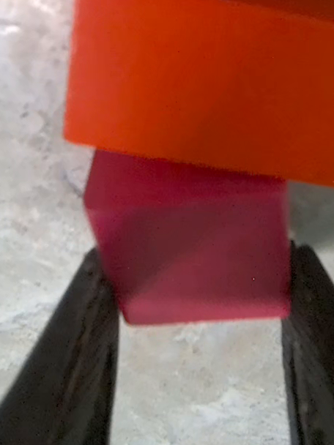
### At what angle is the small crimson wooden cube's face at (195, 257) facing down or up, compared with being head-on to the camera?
down by 53 deg

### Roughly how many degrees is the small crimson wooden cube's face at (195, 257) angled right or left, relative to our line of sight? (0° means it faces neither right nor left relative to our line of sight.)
right by 4 deg

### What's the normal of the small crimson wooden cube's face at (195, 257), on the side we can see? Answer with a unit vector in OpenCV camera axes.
[0.00, 0.77, -0.64]

